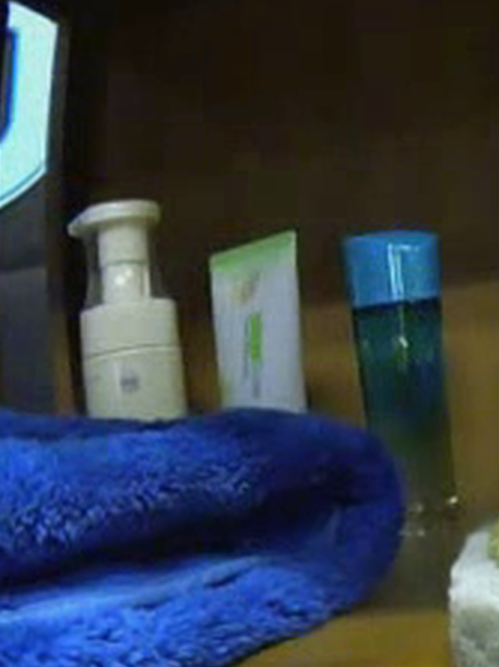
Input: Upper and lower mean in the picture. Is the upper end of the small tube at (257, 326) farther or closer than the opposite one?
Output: farther
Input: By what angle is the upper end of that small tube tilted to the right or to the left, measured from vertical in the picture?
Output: to the left by 4 deg
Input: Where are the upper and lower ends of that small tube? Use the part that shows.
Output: (253, 238) and (264, 415)
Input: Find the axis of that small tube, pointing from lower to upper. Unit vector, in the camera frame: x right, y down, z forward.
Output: [-0.08, -0.96, 0.27]
